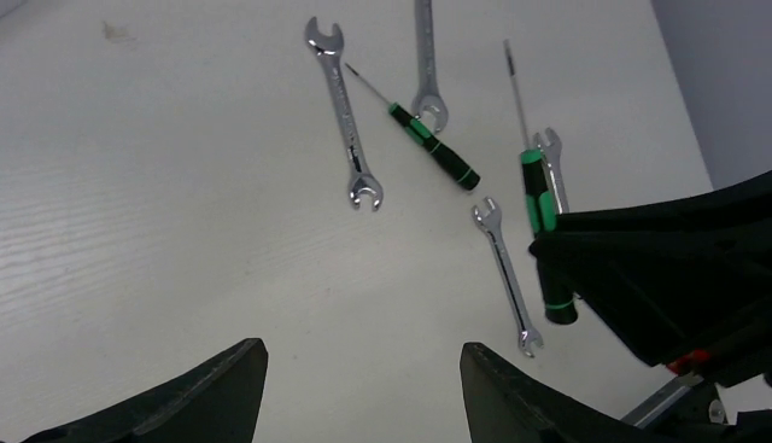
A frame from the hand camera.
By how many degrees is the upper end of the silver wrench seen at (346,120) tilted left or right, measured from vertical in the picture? Left by 15°
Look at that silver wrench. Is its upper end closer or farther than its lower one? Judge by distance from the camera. Farther
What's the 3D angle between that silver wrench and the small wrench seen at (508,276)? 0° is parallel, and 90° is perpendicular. 6°
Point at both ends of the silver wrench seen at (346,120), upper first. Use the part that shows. (318,15) and (370,212)
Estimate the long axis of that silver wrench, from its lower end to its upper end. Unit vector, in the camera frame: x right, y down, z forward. (-0.26, -0.96, 0.14)
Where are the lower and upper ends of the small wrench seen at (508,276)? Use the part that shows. (535,355) and (481,198)
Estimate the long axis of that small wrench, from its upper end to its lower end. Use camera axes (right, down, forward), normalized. (0.34, 0.94, -0.10)
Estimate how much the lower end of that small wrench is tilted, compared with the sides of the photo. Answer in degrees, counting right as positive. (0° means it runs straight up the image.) 19
